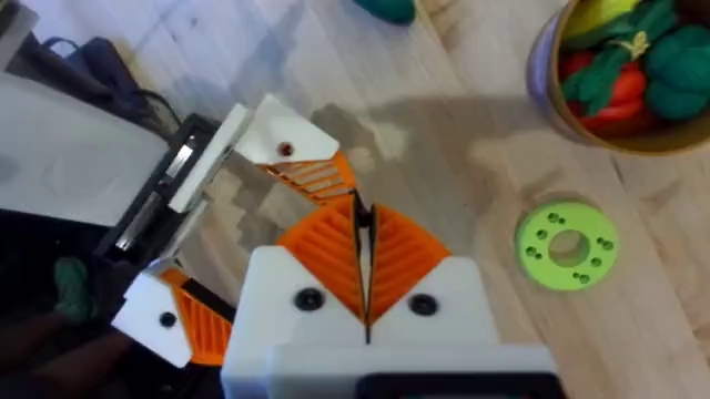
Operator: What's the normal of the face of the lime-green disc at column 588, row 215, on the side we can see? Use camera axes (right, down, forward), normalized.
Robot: [-0.13, 0.20, -0.97]
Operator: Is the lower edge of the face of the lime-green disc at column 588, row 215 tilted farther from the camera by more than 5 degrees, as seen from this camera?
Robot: Yes.
